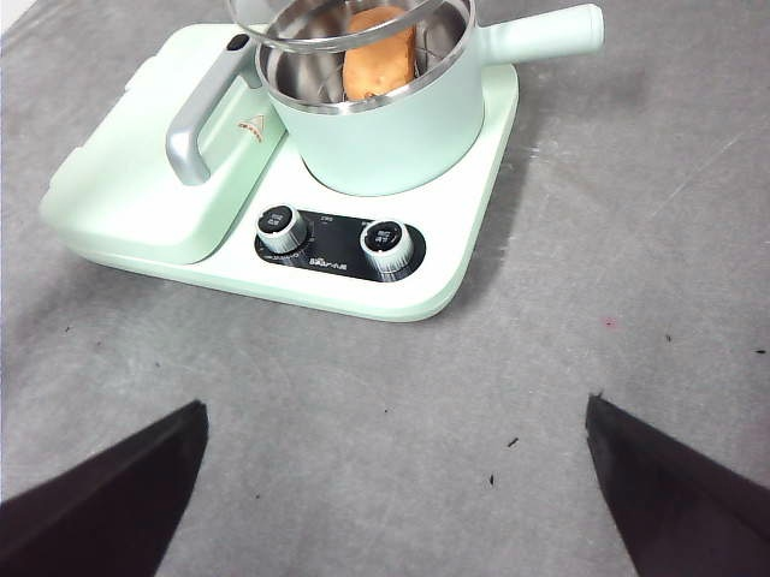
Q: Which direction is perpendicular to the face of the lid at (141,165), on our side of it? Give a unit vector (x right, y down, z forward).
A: (-0.24, -0.52, -0.82)
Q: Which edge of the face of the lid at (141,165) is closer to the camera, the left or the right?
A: the right edge
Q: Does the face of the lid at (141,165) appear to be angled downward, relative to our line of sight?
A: nope
